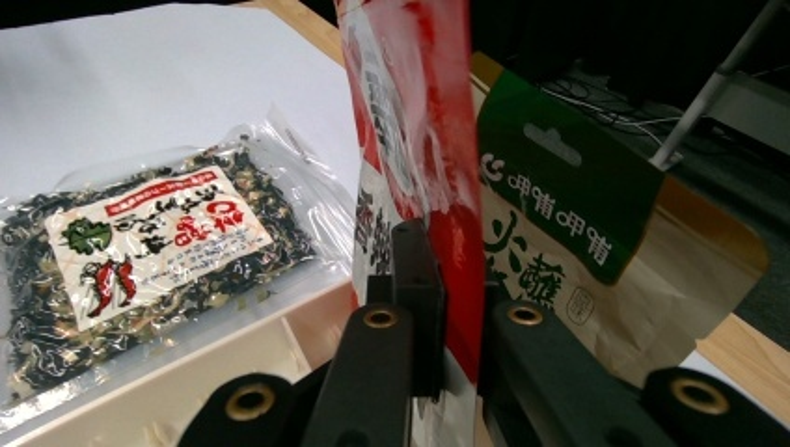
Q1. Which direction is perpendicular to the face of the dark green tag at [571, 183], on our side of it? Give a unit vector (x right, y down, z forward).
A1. x=-0.87, y=0.30, z=-0.39

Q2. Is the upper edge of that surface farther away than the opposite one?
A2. no

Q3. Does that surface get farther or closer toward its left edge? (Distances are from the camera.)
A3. farther

